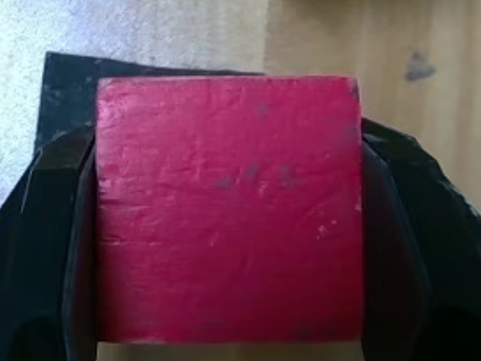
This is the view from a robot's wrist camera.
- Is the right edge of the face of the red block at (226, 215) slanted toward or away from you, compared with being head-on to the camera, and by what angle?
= away from me by 4 degrees
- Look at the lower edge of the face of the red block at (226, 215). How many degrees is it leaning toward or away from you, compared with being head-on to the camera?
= toward me by 1 degree
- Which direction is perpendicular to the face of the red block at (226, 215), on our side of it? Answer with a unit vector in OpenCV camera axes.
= (0.08, -0.06, -0.99)
